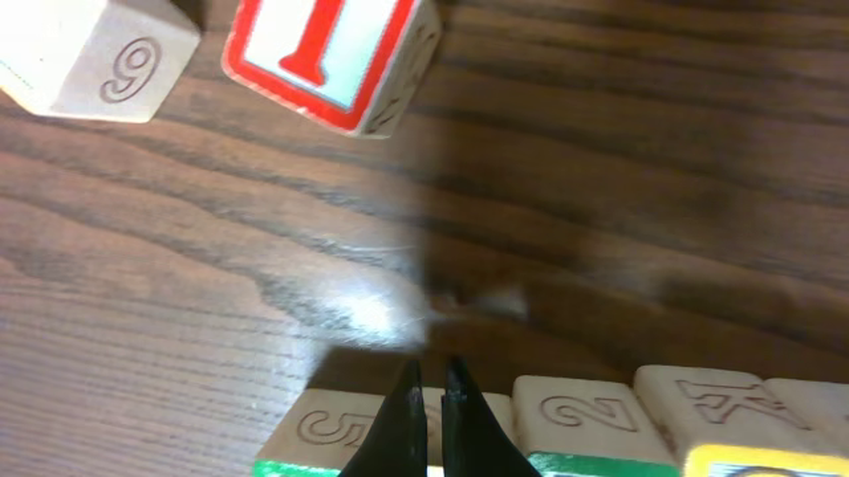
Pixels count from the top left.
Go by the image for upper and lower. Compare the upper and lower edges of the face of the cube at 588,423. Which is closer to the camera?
lower
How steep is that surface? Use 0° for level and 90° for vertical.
89 degrees
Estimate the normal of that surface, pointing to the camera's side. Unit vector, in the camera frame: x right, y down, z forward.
[-0.01, -0.98, -0.19]
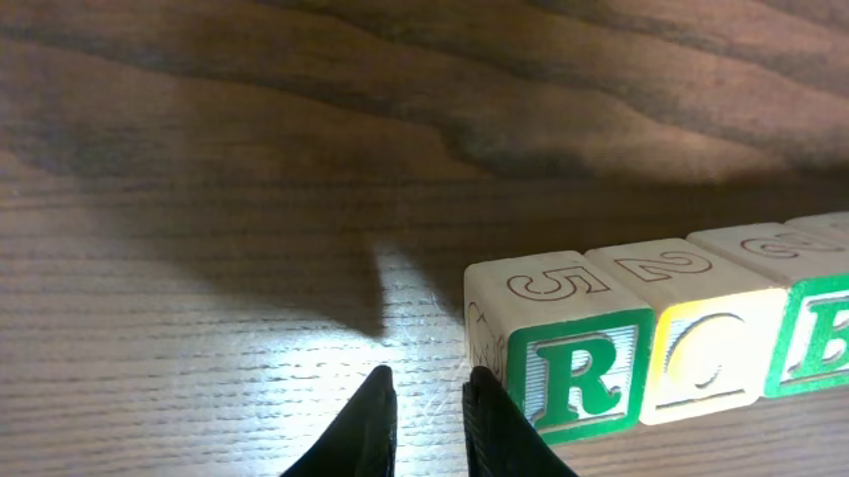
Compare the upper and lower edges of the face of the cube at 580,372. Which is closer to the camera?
upper
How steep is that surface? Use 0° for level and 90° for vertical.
4 degrees
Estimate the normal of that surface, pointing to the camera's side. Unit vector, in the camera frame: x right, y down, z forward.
[0.17, 0.27, -0.95]
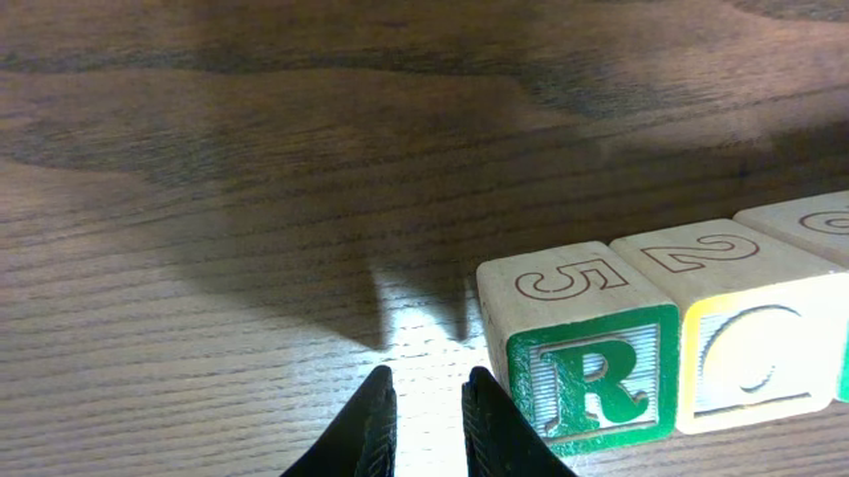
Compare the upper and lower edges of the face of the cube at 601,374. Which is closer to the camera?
upper
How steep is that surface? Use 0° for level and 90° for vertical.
5 degrees
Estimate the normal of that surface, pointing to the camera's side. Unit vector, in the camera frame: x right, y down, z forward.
[0.04, 0.25, -0.97]
